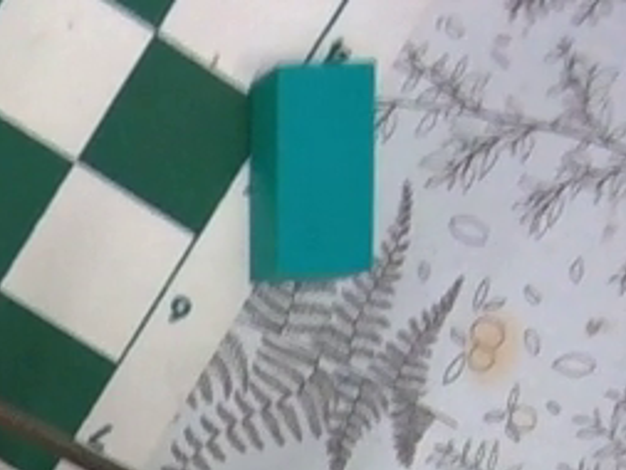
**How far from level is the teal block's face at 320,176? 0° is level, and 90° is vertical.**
3°

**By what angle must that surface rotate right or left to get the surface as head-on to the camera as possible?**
turn it 28° left

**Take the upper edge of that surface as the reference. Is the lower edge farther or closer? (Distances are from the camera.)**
closer

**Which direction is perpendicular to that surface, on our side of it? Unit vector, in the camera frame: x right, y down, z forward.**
(0.45, -0.16, -0.88)

